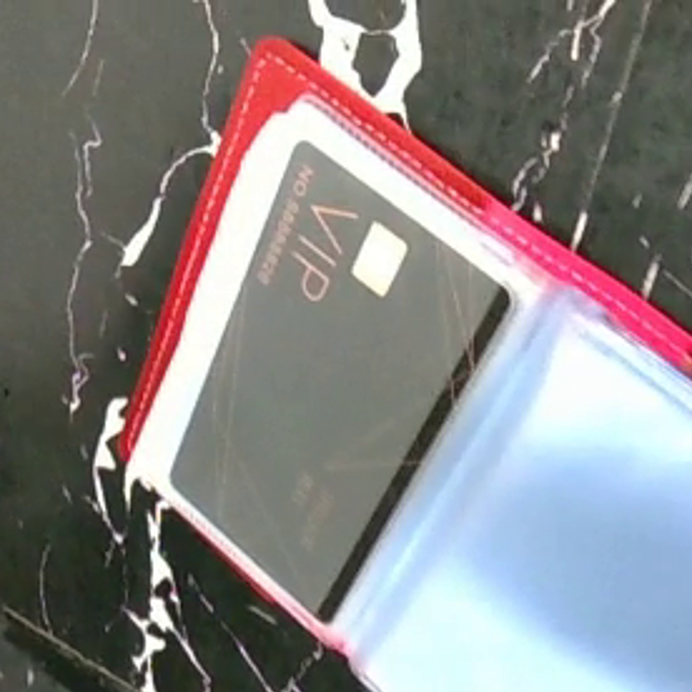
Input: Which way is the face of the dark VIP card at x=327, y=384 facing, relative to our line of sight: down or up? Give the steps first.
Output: Normal (right, down, forward): (-0.56, 0.13, -0.82)
Result: Down.
